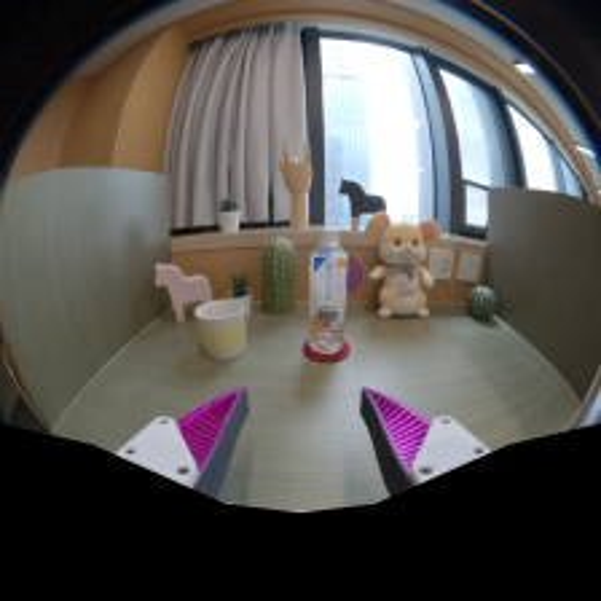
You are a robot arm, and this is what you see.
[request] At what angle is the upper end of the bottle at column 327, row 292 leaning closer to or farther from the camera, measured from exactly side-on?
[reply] closer to the camera by 19°
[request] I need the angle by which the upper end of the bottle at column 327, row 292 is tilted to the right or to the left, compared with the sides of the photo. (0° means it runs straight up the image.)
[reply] to the right by 2°
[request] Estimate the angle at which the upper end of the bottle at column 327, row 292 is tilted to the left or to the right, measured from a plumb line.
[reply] to the right by 1°
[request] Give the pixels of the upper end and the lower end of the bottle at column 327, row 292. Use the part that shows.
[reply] column 329, row 231 and column 324, row 353
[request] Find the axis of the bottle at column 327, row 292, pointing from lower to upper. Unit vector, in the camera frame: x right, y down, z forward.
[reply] (0.00, -0.94, -0.34)
